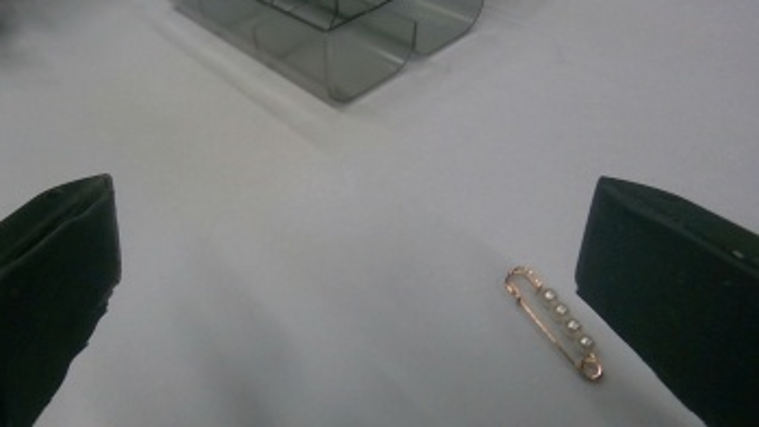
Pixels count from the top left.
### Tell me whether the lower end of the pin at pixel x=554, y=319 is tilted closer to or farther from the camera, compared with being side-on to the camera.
closer

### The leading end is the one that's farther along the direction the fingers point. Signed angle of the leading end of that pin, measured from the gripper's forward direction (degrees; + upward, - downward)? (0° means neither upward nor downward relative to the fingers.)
24

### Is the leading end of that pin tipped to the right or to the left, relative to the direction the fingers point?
left

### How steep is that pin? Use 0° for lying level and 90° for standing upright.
1°

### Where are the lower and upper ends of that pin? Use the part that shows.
x=604, y=376 and x=510, y=269

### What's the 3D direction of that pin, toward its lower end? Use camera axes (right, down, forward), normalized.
(0.47, 0.68, -0.56)

